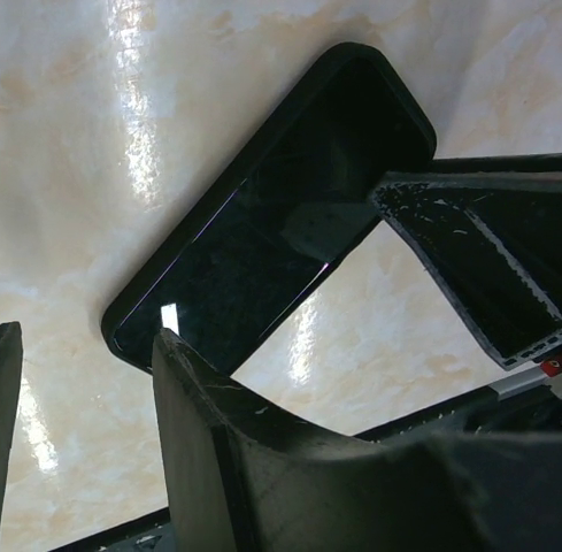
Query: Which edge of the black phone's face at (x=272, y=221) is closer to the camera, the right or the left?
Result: the left edge
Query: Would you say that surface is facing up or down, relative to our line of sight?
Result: down
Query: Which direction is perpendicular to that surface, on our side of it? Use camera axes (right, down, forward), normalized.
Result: [0.55, 0.50, -0.67]
